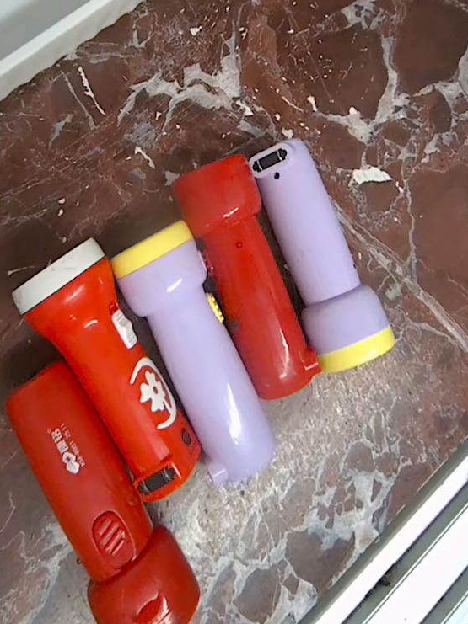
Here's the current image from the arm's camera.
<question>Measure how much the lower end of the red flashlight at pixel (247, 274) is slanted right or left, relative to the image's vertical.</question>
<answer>19° right</answer>
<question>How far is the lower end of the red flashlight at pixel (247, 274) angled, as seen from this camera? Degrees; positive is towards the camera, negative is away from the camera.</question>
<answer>-8</answer>
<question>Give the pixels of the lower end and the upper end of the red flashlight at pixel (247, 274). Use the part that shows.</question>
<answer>(288, 396) and (210, 164)</answer>
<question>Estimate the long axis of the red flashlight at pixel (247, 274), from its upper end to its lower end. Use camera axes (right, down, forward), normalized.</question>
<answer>x=0.33, y=0.93, z=0.17</answer>
